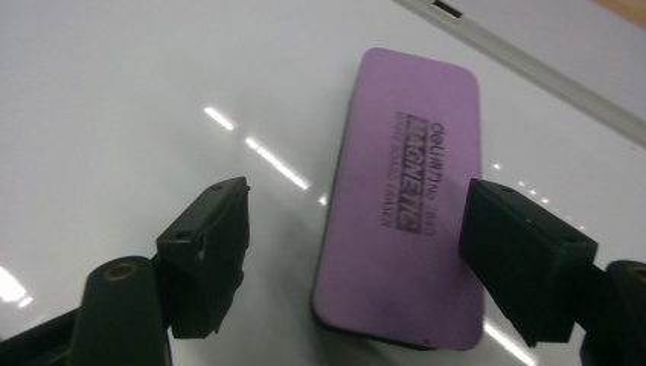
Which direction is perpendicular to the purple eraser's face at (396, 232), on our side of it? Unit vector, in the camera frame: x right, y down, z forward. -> x=0.08, y=-0.39, z=-0.92
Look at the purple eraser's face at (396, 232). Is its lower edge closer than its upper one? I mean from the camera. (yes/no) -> yes
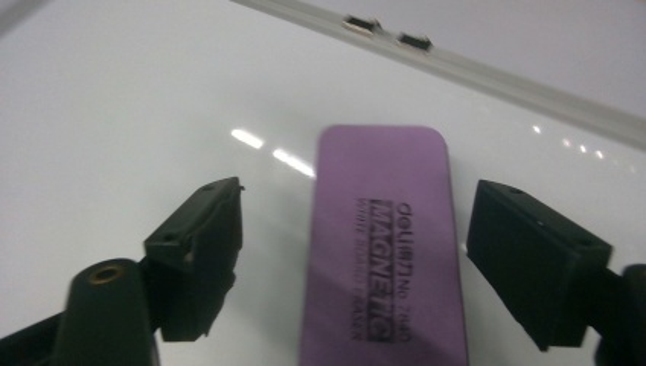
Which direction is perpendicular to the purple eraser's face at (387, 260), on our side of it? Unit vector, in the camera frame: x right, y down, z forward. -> x=-0.07, y=-0.41, z=-0.91
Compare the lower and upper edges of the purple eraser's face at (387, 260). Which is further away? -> the upper edge
